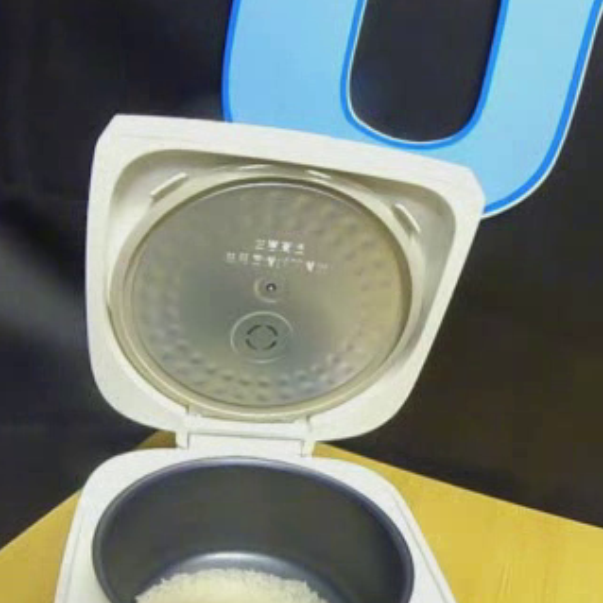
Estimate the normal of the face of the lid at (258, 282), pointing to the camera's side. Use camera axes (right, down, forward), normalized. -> x=0.11, y=0.48, z=-0.87
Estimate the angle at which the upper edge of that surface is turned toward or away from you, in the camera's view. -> 27 deg toward
